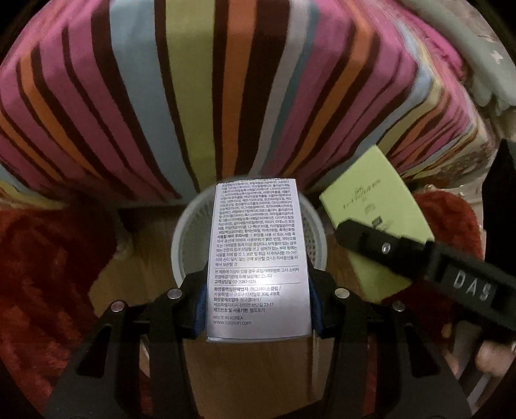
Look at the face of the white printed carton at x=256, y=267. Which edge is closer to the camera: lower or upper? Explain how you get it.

Normal (right, down, forward): [-0.04, -0.53, -0.85]
Result: lower

